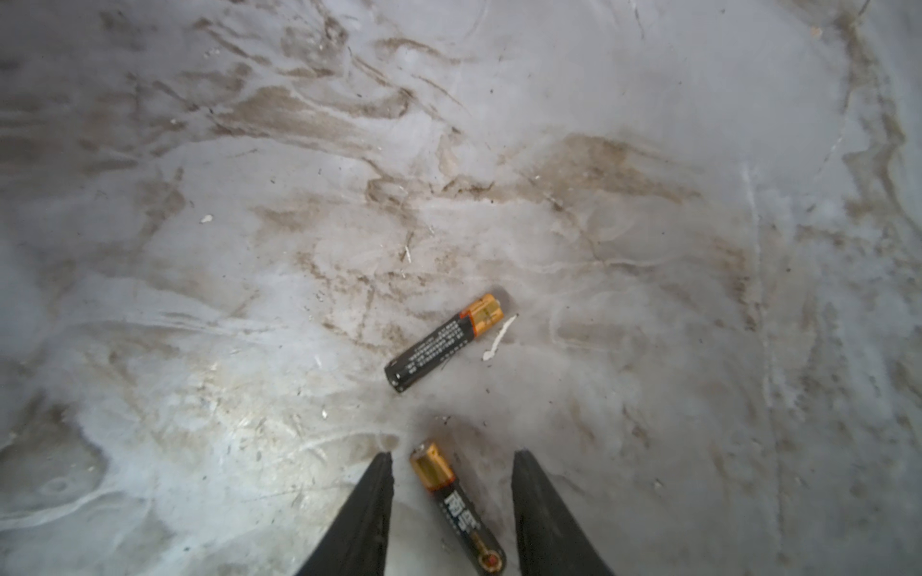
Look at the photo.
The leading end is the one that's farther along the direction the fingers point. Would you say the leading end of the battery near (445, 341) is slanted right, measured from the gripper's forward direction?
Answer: Yep
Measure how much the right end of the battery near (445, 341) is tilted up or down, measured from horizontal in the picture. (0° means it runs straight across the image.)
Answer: Up by 35°
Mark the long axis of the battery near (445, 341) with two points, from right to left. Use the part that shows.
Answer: (499, 303) and (388, 381)
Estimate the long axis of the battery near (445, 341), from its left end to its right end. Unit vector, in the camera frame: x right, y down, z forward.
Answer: [0.83, -0.54, 0.13]
